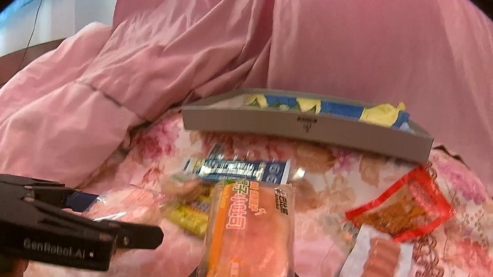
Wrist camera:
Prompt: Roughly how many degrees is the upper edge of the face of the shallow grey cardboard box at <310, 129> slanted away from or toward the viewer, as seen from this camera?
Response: 20 deg toward the viewer

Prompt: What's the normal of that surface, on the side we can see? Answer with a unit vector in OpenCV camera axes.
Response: (-0.35, 0.38, -0.85)

